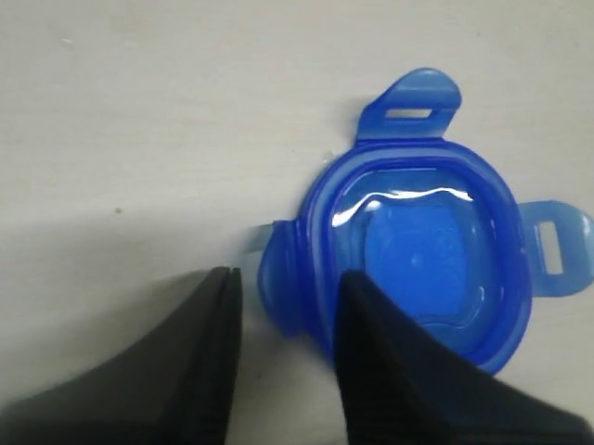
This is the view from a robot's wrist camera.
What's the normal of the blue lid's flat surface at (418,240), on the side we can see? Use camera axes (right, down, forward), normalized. [0.33, -0.10, -0.94]
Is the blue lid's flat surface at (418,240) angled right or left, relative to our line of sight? right
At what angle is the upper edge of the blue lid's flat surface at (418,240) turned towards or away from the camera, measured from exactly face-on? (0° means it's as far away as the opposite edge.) 5 deg away
